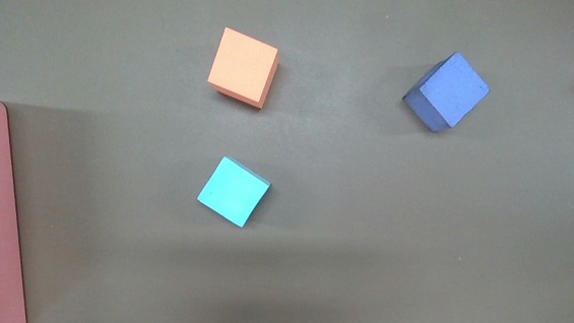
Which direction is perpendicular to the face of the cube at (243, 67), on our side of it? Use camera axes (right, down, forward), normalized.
[0.00, 0.04, -1.00]
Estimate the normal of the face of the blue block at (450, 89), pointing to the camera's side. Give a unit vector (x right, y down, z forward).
[0.00, -0.03, -1.00]
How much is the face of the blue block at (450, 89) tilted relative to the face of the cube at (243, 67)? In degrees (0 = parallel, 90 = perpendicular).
4 deg
